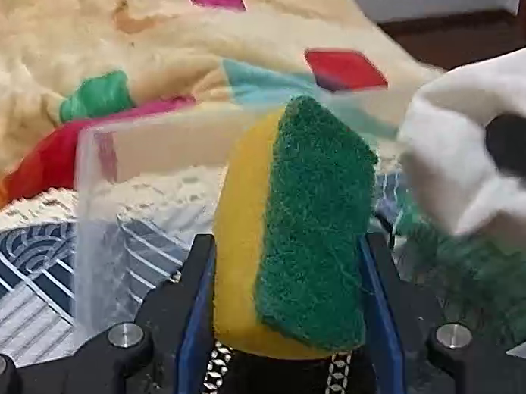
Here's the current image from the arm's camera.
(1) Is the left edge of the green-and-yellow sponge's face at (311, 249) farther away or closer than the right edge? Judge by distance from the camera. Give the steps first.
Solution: Normal (right, down, forward): x=0.48, y=-0.32, z=-0.82
Result: Closer.
